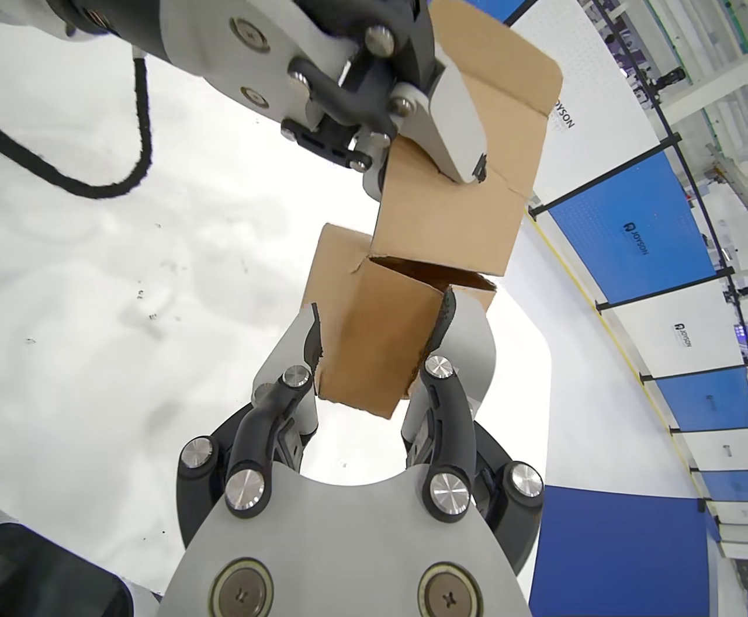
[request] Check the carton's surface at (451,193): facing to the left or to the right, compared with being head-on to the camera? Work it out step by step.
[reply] Normal (right, down, forward): (0.30, 0.32, -0.90)
Result: right
